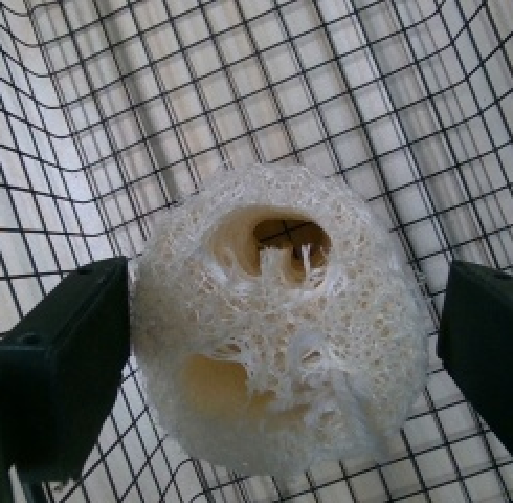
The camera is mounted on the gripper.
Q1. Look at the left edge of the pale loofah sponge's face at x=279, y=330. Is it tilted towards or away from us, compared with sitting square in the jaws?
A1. Away from us.

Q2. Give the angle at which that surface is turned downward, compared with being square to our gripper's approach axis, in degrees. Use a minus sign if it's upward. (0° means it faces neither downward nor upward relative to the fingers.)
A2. -22

